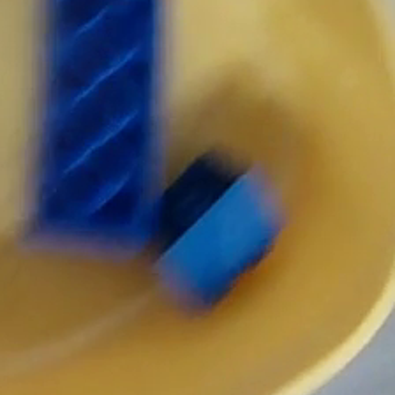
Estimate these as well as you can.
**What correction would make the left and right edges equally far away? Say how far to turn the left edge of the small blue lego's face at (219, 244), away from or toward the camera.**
turn it 22° away from the camera

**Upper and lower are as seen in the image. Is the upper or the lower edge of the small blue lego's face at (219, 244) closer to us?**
the upper edge

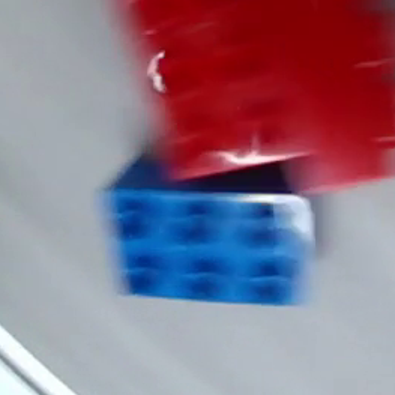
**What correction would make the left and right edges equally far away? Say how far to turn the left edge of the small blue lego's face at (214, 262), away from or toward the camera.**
turn it 14° toward the camera

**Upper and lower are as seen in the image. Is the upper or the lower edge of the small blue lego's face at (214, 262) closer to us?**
the upper edge

